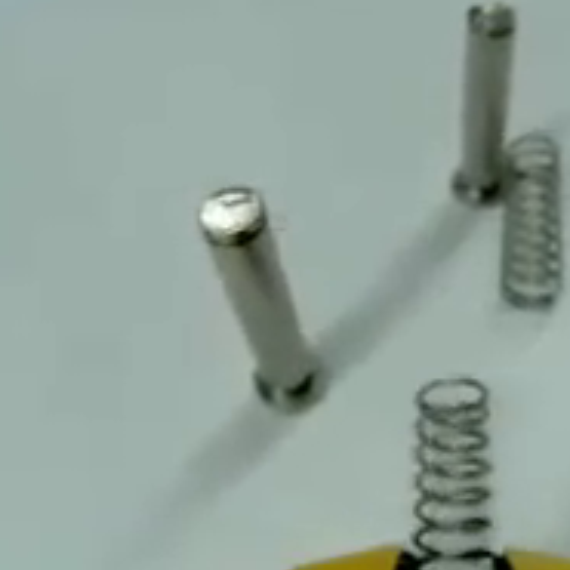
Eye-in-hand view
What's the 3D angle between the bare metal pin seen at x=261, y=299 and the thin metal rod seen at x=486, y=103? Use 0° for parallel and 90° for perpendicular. 2 degrees
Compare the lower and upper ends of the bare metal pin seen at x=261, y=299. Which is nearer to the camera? Upper
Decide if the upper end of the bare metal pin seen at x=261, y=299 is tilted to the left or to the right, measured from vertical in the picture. Left
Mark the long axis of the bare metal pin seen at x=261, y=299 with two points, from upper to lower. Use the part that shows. x=224, y=190 and x=301, y=407
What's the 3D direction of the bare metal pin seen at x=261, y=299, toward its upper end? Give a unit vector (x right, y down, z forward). (-0.18, -0.62, -0.76)
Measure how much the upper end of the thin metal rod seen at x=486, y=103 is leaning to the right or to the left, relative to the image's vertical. Right by 4 degrees
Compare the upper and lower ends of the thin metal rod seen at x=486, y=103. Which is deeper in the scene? Lower
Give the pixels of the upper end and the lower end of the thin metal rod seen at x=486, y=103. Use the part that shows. x=493, y=3 and x=478, y=202
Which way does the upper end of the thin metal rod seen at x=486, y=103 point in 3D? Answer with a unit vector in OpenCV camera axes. (-0.17, -0.60, -0.78)
